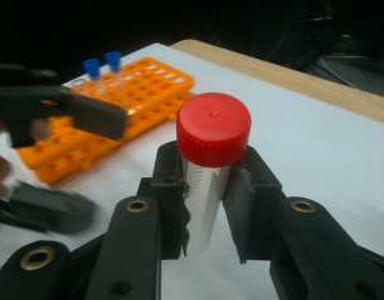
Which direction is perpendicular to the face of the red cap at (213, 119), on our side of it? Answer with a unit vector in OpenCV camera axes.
[0.06, -0.60, -0.80]
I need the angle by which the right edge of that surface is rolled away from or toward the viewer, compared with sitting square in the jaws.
0 deg
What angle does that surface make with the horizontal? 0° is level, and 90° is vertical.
13 deg
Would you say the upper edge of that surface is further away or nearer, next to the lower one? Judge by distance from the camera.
further away
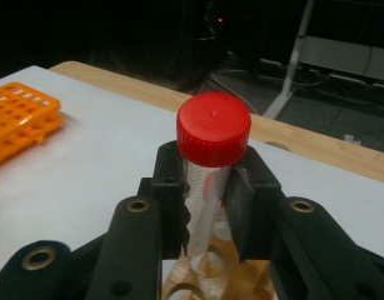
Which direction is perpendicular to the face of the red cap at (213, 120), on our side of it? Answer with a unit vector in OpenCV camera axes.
[0.04, -0.51, -0.86]
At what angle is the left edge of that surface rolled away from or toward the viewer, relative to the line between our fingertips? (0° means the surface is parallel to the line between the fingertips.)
away from the viewer by 1 deg
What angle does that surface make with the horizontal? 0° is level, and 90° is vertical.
19 deg
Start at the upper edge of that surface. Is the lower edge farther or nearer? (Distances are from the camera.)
nearer
